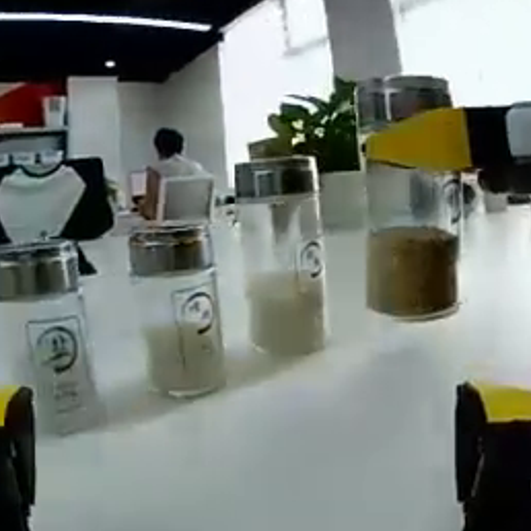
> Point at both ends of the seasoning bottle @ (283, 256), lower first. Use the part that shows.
(292, 354) and (274, 158)
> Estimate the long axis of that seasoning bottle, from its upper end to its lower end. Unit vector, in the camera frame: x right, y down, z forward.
[0.10, 0.98, 0.15]
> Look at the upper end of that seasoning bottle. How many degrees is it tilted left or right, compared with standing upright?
Left by 1 degree
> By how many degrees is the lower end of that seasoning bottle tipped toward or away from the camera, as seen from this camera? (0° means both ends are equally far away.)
Away by 8 degrees
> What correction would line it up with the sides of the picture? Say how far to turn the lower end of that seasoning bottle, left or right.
Turn it left by 5 degrees
